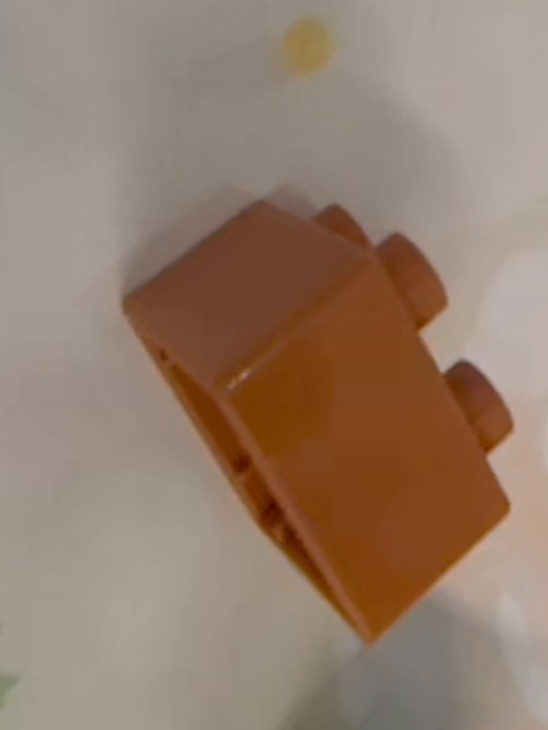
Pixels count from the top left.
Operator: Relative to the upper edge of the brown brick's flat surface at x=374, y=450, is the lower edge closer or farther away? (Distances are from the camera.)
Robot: farther away
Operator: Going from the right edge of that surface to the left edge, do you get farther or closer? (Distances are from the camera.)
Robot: closer
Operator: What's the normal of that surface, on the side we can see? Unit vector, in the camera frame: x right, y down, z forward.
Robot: (0.31, 0.28, -0.91)
